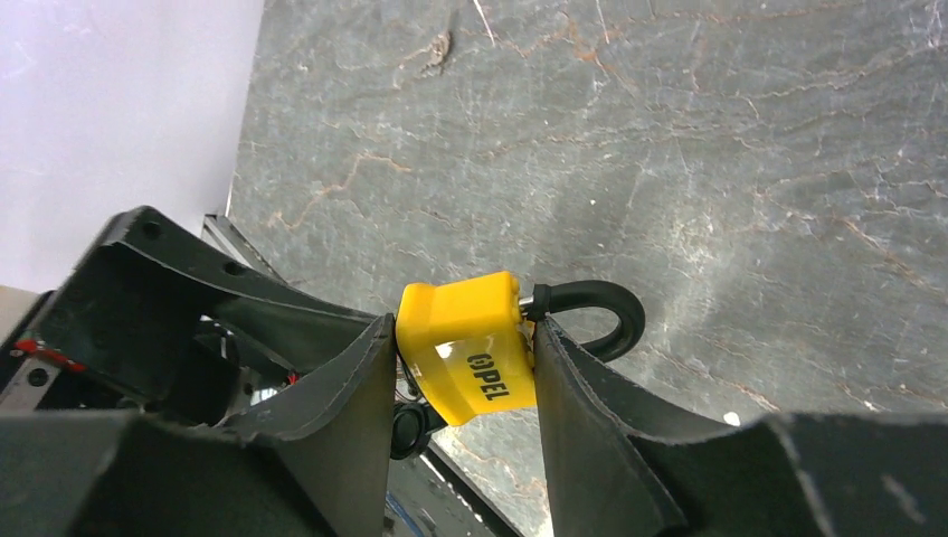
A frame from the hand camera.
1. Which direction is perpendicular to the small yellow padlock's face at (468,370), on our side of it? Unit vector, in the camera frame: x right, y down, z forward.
x=-0.01, y=0.57, z=-0.82
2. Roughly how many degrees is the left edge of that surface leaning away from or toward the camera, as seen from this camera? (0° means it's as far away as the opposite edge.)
1° away
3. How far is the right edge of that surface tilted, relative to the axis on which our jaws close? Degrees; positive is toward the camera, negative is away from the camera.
0
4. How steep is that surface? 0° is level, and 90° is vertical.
52°
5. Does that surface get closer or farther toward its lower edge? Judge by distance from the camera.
Farther
